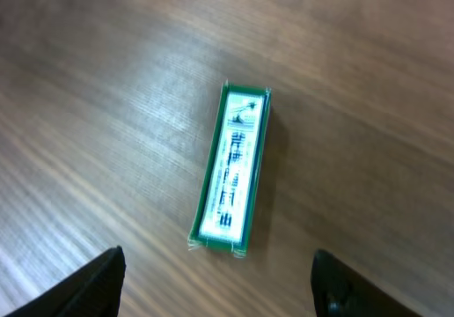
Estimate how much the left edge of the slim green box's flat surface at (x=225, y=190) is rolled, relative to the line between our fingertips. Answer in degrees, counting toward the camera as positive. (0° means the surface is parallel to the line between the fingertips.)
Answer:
-6
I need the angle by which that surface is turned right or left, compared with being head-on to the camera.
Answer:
5° left
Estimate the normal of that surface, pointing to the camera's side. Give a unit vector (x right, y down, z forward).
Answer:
(-0.08, -0.22, -0.97)
